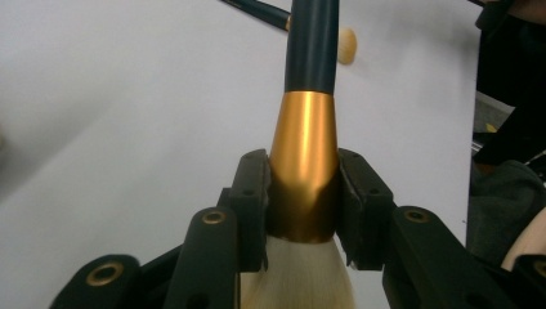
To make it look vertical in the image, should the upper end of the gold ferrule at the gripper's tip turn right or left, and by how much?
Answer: Turn it 2° left
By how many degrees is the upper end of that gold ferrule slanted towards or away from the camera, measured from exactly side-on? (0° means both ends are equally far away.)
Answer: 5° away
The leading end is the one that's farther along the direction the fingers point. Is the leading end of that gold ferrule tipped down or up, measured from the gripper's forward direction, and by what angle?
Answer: 66° up
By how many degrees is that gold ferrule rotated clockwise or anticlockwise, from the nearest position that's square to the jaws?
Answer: 3° clockwise
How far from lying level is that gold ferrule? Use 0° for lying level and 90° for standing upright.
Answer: 26°
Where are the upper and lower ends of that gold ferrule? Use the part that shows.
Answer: x=306, y=91 and x=302, y=242
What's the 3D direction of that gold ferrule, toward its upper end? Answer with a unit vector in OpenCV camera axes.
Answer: (0.04, -0.99, 0.11)
